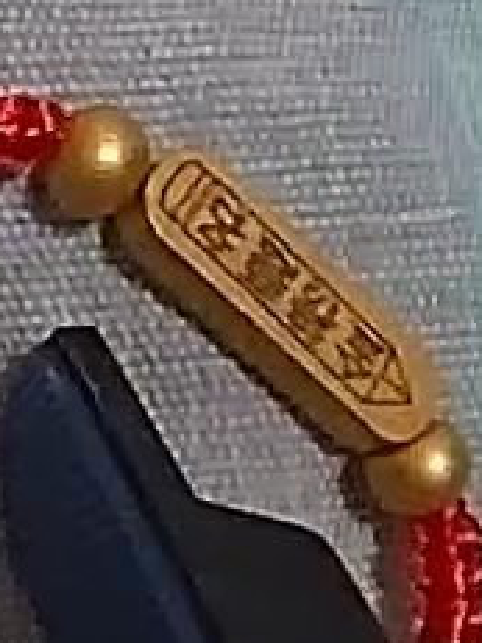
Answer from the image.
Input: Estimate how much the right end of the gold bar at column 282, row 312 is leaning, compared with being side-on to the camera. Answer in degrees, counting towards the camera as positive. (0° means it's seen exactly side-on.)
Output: -14
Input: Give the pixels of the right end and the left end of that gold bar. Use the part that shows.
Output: column 427, row 436 and column 135, row 189
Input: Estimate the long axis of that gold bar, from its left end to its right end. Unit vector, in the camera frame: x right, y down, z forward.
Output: x=0.75, y=0.62, z=0.22
